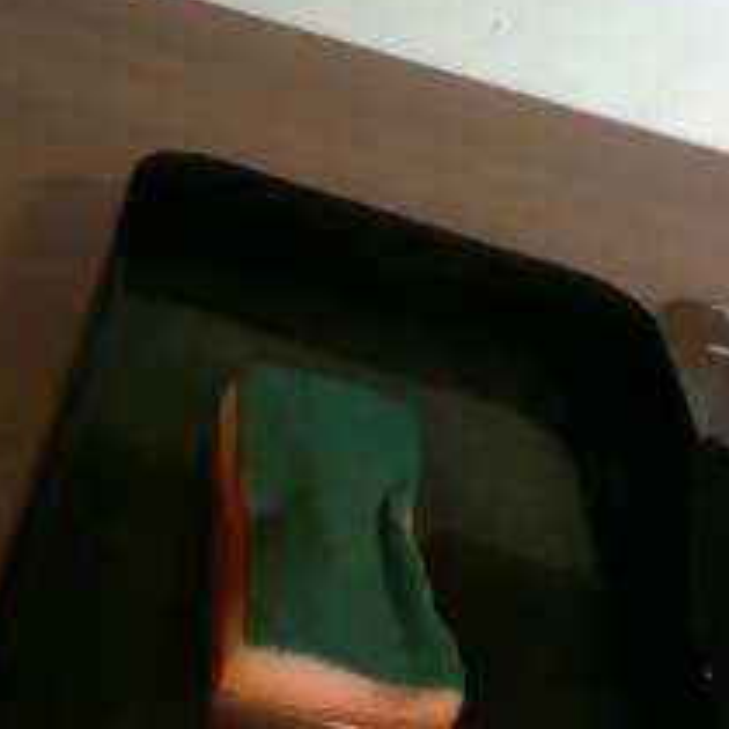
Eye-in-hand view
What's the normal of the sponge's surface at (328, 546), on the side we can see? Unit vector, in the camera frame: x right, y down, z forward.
[0.31, -0.70, -0.64]

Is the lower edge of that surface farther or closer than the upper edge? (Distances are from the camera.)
closer

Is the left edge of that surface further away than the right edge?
no

